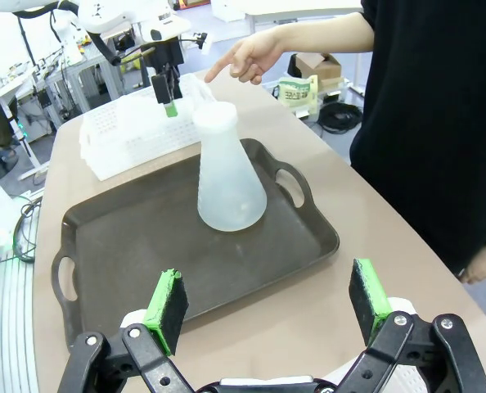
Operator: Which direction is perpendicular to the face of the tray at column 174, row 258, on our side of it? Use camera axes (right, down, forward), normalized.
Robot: [-0.12, -0.68, -0.73]
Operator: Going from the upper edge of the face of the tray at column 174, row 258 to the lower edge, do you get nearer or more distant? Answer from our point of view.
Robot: nearer
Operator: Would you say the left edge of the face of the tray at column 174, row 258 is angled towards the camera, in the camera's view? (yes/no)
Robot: no
